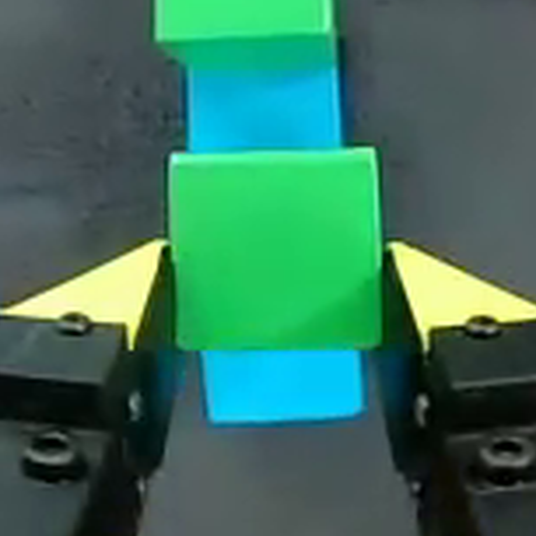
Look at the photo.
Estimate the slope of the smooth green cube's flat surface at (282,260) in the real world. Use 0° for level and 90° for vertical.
7 deg

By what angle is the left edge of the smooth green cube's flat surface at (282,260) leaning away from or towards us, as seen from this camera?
1 deg towards

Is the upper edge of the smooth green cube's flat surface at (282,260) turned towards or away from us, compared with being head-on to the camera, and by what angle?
0 deg

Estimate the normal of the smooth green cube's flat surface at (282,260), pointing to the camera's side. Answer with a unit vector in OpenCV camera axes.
[-0.01, 0.02, -1.00]

